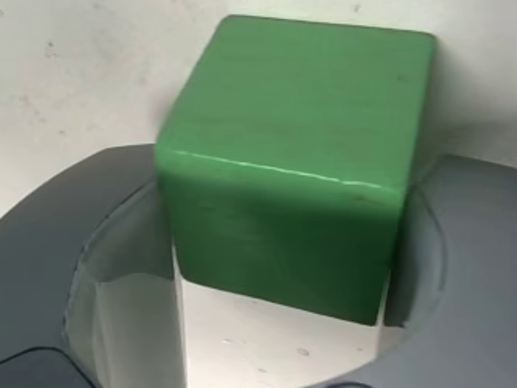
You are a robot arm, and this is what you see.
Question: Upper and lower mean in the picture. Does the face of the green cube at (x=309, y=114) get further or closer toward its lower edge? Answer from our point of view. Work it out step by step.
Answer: Normal (right, down, forward): (-0.03, -0.63, -0.78)
Result: closer

